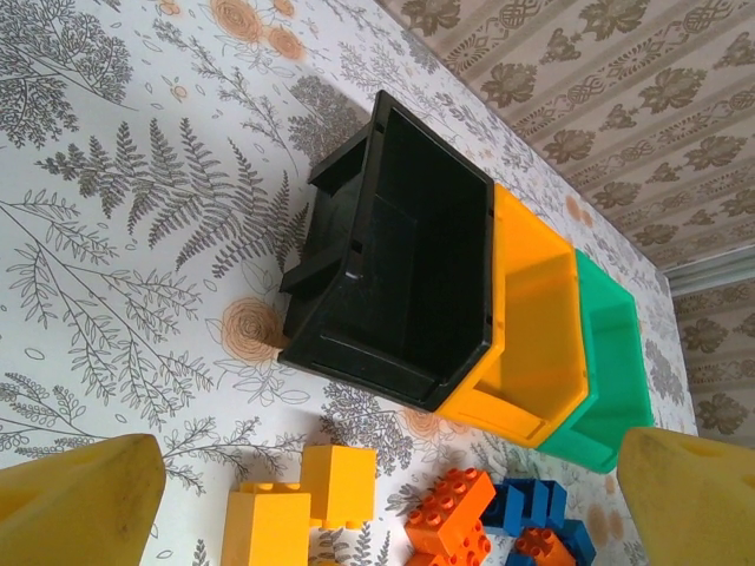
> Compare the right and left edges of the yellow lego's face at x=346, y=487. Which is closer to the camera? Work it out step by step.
Normal (right, down, forward): (0.62, -0.29, -0.72)
Result: Left.
